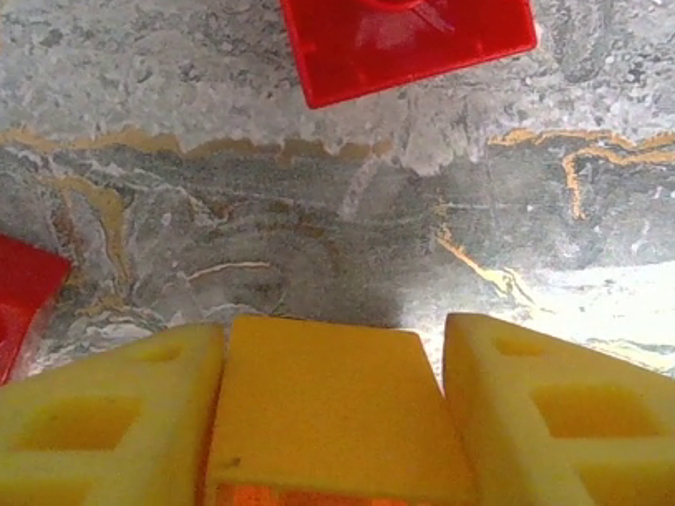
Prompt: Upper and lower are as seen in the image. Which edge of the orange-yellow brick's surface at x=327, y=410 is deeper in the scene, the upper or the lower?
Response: The upper edge

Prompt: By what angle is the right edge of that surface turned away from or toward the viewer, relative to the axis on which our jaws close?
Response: 11° away from the viewer

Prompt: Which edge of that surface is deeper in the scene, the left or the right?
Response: The right edge

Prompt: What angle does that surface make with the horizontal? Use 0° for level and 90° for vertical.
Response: 85°

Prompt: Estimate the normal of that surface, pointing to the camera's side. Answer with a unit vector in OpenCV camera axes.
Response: (0.19, -0.89, -0.42)

